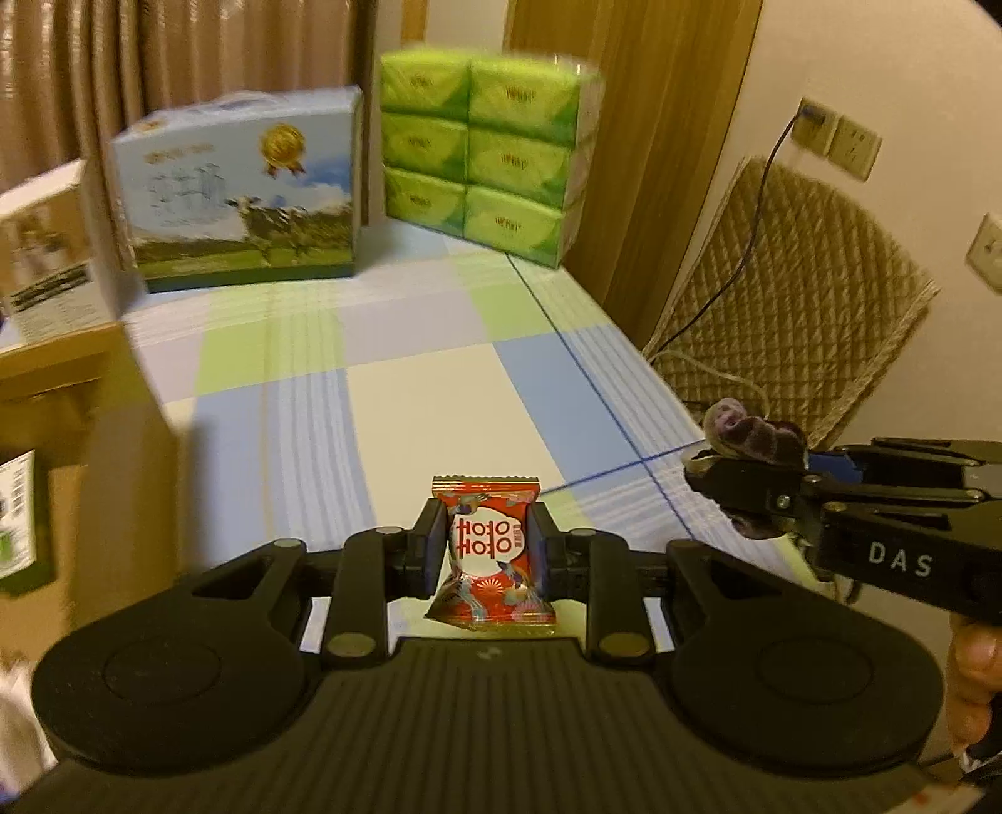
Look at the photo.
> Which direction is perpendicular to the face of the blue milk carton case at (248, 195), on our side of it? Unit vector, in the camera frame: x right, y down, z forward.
x=0.21, y=0.72, z=-0.66
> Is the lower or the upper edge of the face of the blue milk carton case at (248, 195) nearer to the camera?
The upper edge
